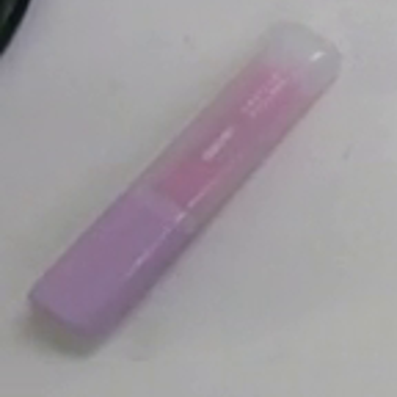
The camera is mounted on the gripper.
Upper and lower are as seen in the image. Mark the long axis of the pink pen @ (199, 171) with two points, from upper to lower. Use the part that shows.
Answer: (319, 36) and (63, 324)
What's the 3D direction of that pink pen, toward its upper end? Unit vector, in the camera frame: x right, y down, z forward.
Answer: [0.59, -0.80, 0.10]
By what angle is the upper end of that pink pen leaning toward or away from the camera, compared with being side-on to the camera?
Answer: away by 7 deg
